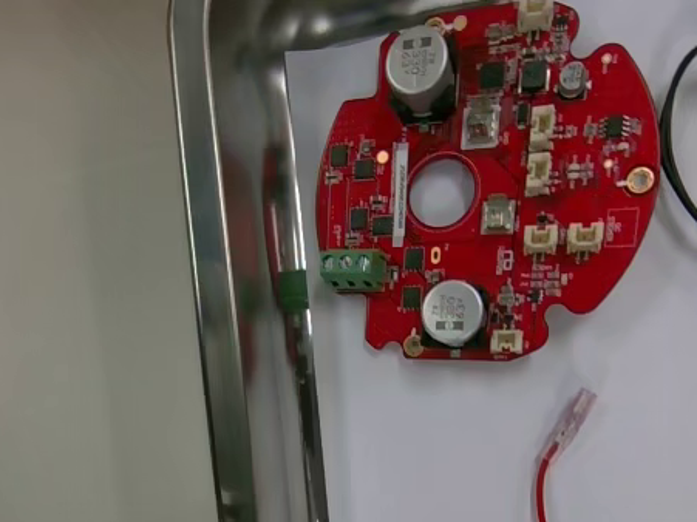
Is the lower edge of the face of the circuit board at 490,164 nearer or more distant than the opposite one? Nearer.
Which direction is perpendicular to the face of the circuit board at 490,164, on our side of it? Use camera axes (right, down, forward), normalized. (-0.29, -0.21, -0.93)
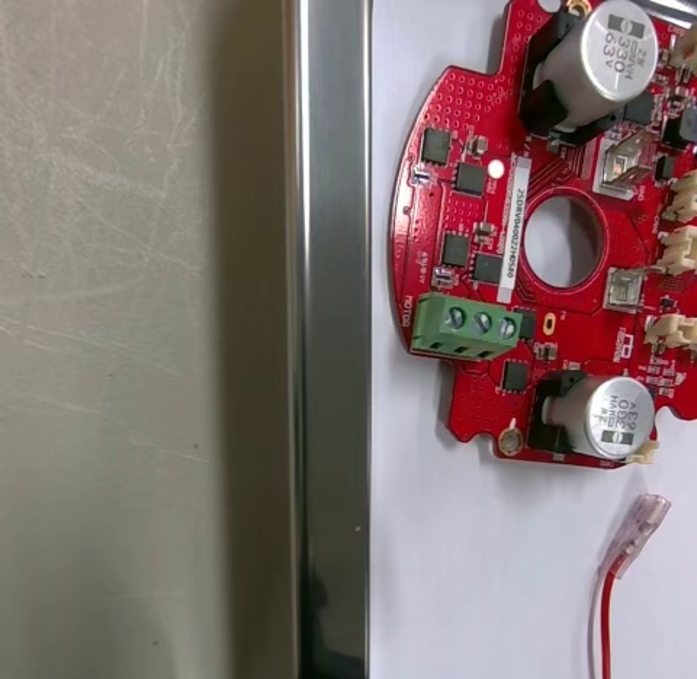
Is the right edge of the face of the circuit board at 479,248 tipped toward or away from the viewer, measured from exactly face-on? Away from the viewer.
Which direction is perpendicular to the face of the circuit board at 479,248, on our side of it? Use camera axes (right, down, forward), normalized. (0.28, -0.05, -0.96)
